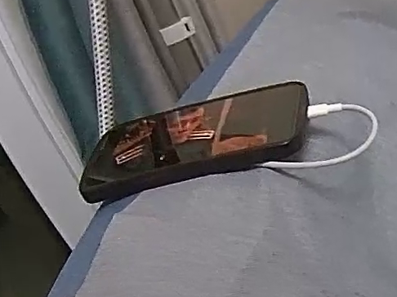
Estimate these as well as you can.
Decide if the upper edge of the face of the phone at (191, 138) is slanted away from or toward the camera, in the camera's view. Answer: away from the camera
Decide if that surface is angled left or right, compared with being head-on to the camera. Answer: left
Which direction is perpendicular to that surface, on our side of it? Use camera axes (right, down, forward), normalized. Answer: [-0.34, -0.79, -0.51]
